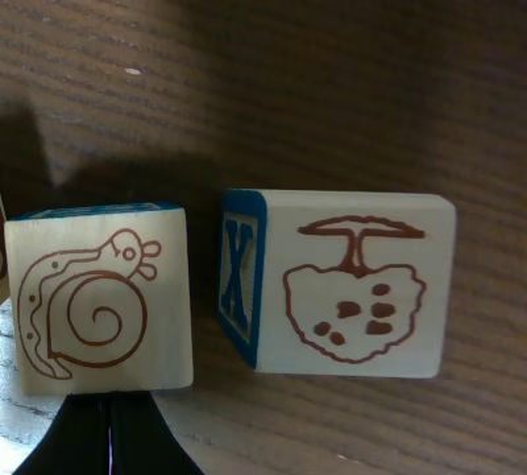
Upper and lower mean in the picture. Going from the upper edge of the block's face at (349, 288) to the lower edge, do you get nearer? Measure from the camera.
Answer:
nope
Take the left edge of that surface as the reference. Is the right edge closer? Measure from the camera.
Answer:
nope
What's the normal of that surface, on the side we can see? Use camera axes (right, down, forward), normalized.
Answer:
[0.30, 0.13, -0.94]
